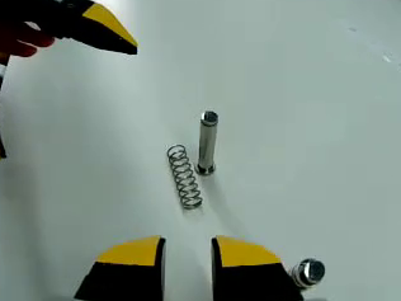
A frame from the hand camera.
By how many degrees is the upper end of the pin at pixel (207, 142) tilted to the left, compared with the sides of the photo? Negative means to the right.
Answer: -5
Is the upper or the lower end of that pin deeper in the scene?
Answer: the lower end
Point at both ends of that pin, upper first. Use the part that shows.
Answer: (209, 110) and (204, 175)
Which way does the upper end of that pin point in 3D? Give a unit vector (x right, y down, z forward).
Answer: (0.03, -0.61, -0.79)
